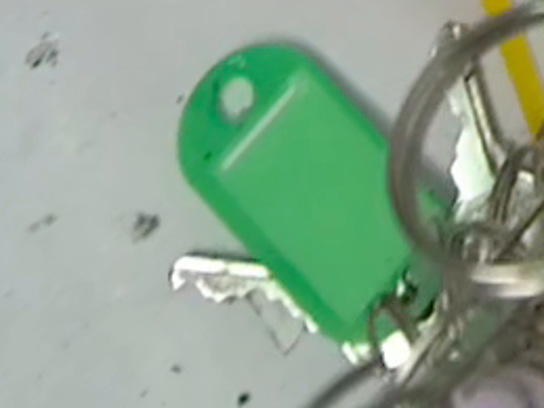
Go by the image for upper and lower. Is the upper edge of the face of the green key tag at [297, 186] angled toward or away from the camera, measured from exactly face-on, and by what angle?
0 deg
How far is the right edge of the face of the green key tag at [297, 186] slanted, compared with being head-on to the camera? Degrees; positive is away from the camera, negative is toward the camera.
-13
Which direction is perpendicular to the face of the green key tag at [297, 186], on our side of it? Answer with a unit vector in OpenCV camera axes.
x=-0.23, y=0.01, z=-0.97
